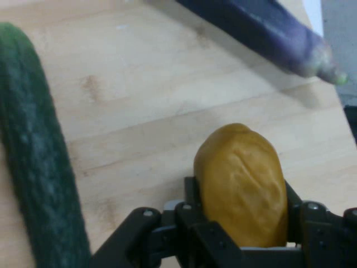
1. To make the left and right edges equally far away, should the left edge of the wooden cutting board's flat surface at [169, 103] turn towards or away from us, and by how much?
Turn it 3 degrees away from us.
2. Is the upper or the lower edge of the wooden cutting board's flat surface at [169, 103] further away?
The upper edge.
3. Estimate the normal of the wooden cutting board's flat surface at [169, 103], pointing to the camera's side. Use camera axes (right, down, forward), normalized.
(0.07, -0.19, -0.98)
